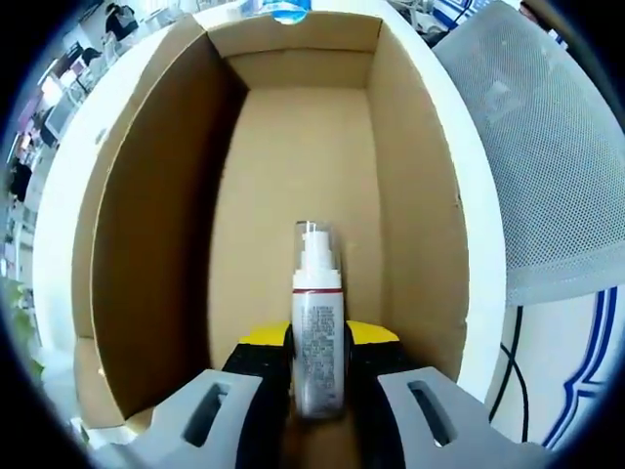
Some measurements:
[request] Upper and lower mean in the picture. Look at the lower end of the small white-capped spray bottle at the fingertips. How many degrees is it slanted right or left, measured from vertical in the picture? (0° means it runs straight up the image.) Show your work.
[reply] Ends: lower (317, 418); upper (318, 221)
Result: 0 deg
